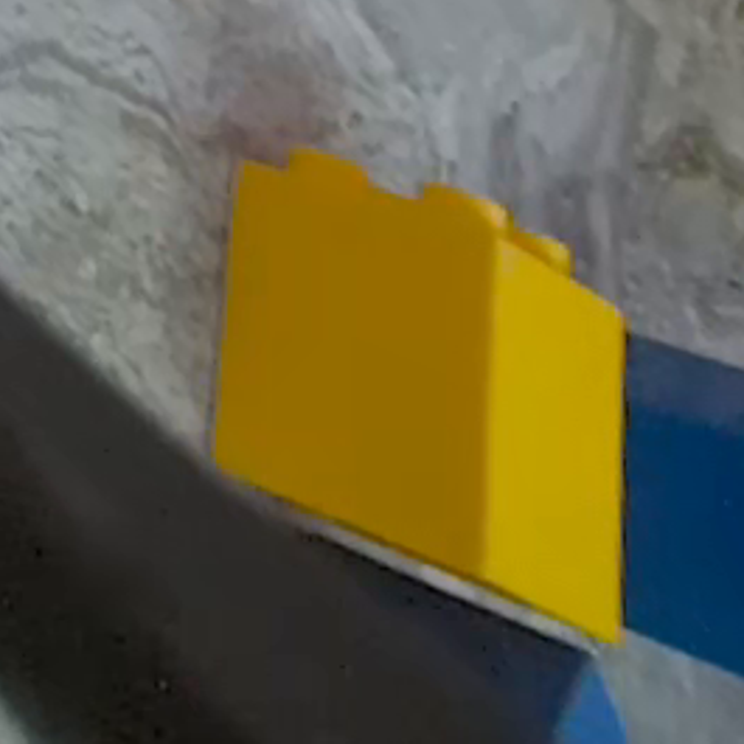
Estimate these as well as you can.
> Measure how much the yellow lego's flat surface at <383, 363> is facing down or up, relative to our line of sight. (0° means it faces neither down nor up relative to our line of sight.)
Up by 8 deg
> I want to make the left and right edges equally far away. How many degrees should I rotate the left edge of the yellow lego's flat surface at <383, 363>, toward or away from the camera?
Turn it toward the camera by 22 deg
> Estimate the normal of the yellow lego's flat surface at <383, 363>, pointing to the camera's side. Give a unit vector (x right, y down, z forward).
(-0.38, -0.13, -0.92)
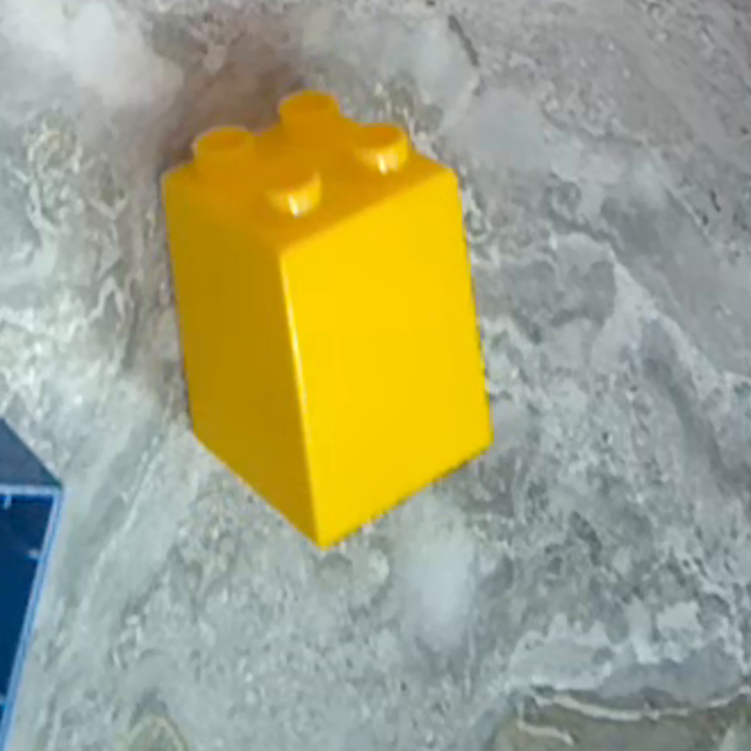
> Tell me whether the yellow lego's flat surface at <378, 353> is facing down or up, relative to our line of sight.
Down
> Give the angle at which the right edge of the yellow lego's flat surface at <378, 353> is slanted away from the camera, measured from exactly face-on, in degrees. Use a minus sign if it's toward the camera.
40
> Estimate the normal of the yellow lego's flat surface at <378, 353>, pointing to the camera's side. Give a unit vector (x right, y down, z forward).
(0.61, 0.34, -0.72)
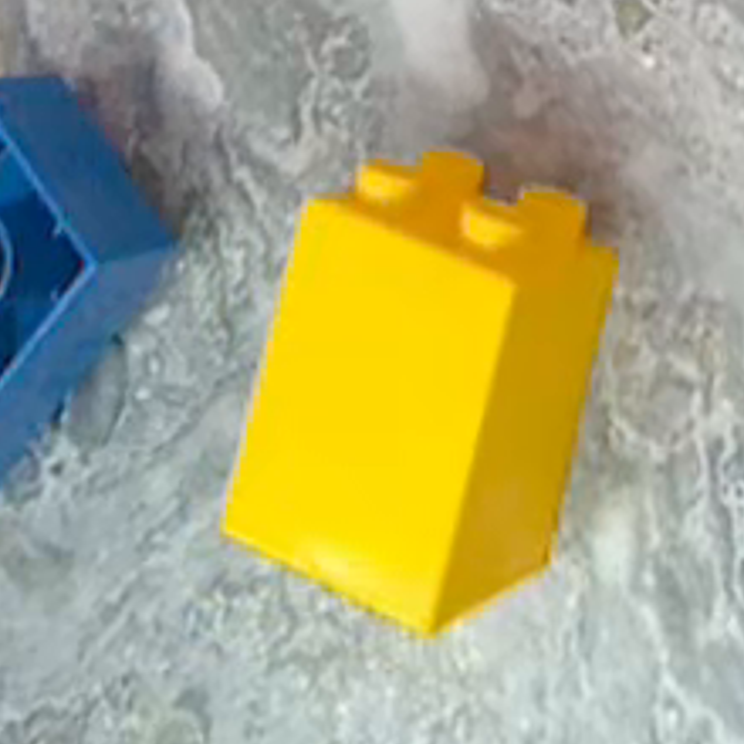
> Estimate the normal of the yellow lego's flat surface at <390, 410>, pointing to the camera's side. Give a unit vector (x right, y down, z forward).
(-0.48, 0.12, -0.87)
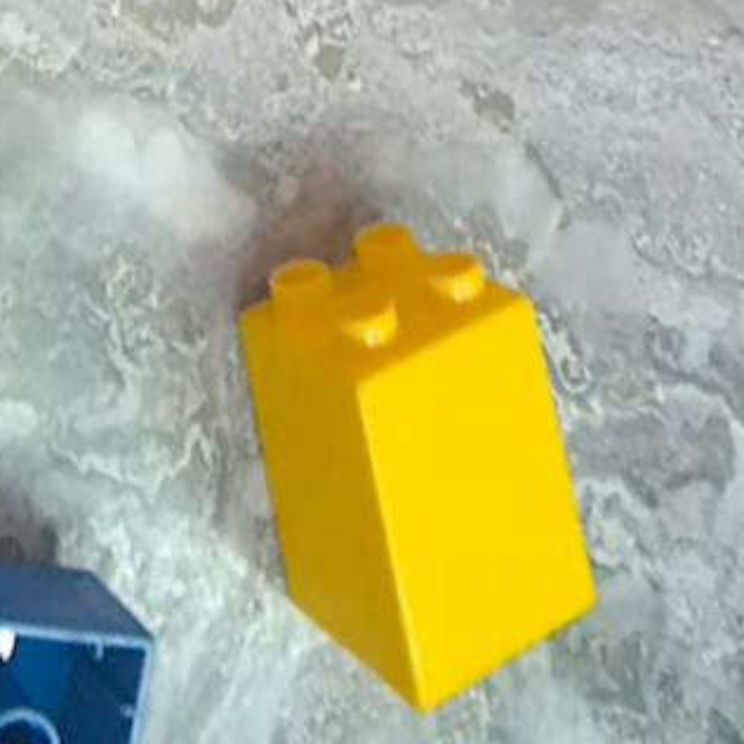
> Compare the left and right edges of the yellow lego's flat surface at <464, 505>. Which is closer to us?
Left
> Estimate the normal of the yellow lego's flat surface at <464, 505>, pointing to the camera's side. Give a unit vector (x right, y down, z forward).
(0.56, 0.24, -0.79)
